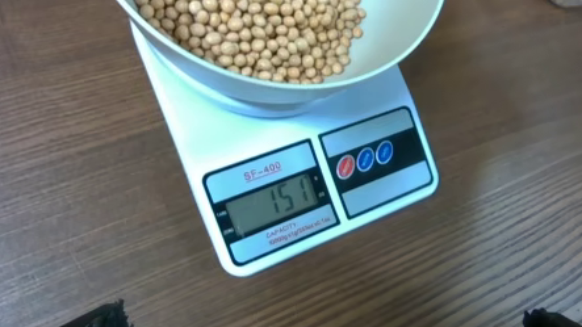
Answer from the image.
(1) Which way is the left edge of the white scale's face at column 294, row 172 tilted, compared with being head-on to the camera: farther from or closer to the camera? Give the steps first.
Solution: Normal (right, down, forward): [0.24, -0.10, -0.96]
Result: closer
